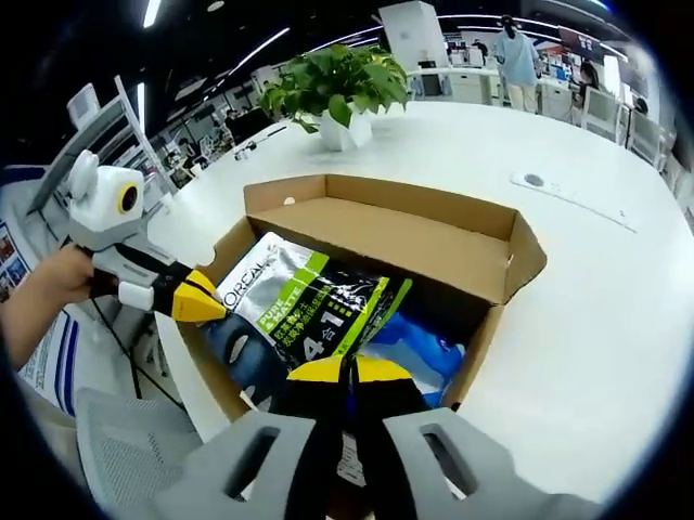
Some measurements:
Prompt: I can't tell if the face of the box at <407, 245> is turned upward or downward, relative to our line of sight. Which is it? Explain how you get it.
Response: Normal (right, down, forward): (0.03, -0.90, -0.43)
Result: Up

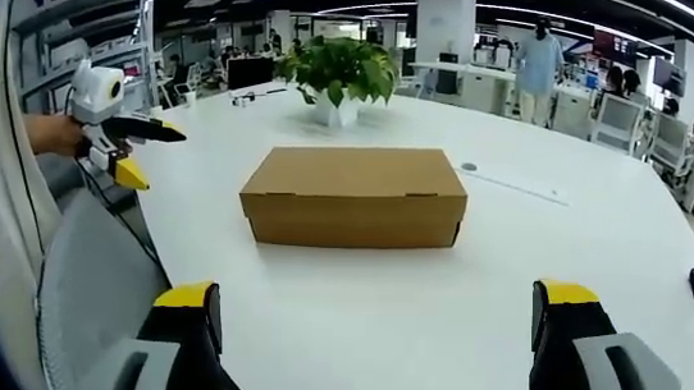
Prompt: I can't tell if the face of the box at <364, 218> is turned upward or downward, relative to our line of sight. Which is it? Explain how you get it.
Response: Normal (right, down, forward): (-0.09, 0.58, -0.81)
Result: Down

